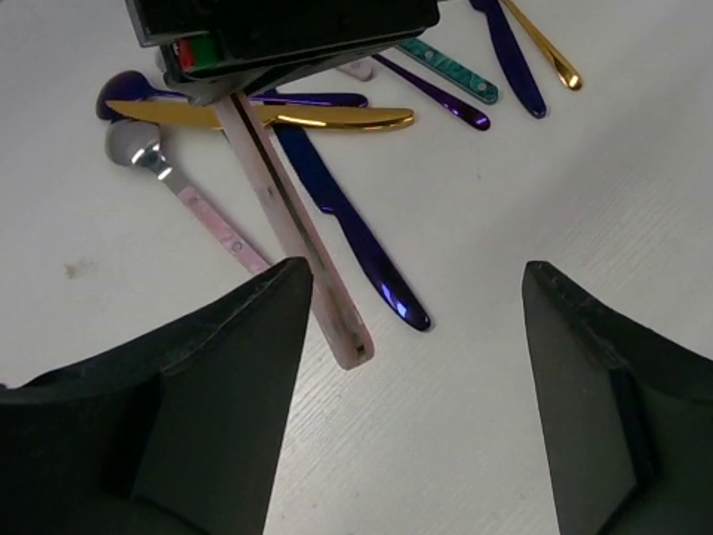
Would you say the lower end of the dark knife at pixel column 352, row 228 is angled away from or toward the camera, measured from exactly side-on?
Toward the camera
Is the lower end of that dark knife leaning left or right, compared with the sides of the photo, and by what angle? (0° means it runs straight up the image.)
Right by 34°
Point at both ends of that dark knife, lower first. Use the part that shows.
column 423, row 332 and column 280, row 122
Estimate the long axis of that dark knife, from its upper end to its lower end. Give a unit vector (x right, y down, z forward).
[0.52, 0.78, -0.36]
